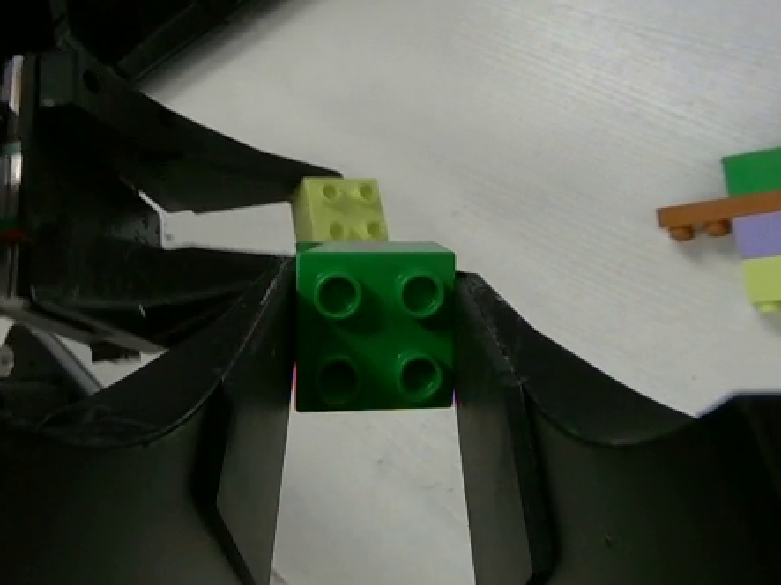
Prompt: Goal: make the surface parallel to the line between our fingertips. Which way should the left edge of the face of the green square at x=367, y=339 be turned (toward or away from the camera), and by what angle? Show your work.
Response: Normal (right, down, forward): (0.08, 0.16, -0.98)
Line between the fingertips: (1.00, -0.01, 0.00)
Result: Turn it 4° away from the camera

